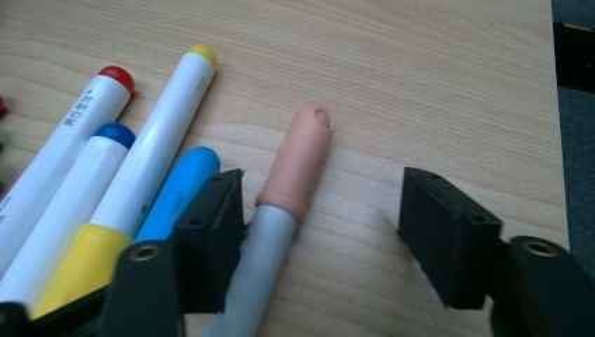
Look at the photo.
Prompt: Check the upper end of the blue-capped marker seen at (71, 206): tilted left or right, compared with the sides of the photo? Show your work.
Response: Ends: upper (119, 123); lower (9, 309)
Result: Right.

